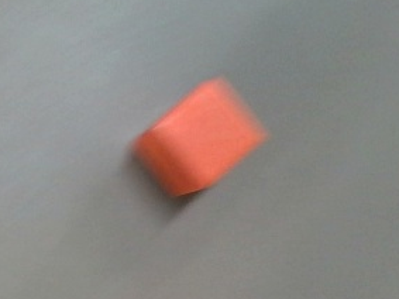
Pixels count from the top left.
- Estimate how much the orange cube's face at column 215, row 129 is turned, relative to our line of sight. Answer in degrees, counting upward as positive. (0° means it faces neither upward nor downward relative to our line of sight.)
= 12
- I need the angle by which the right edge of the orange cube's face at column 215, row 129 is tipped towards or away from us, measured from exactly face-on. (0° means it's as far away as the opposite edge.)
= away from us by 23 deg
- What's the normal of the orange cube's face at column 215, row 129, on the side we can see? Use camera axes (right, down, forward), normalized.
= [0.35, -0.15, -0.92]
